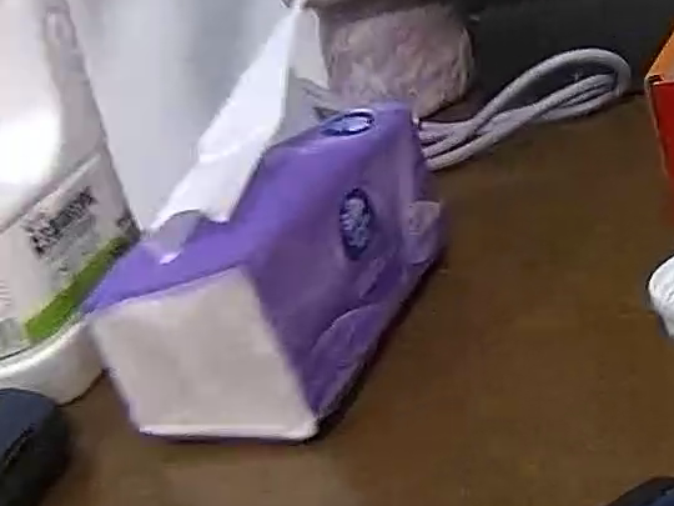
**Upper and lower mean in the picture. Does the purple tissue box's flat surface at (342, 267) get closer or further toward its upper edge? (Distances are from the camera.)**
Further

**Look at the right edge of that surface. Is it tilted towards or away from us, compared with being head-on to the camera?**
Away

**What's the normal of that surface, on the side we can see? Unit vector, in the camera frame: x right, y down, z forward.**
[0.79, -0.12, -0.59]

